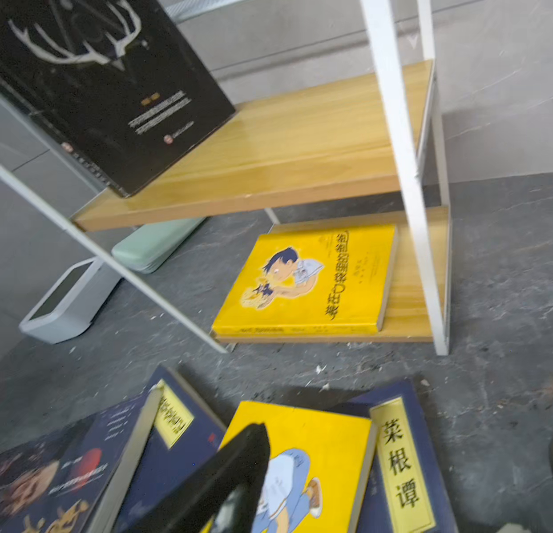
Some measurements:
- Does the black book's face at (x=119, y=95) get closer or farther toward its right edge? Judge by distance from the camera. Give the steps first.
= Normal (right, down, forward): [0.63, -0.07, -0.77]
Result: farther
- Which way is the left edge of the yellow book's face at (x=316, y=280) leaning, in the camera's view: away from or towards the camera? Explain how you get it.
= Normal (right, down, forward): [-0.51, -0.63, -0.59]
Result: away
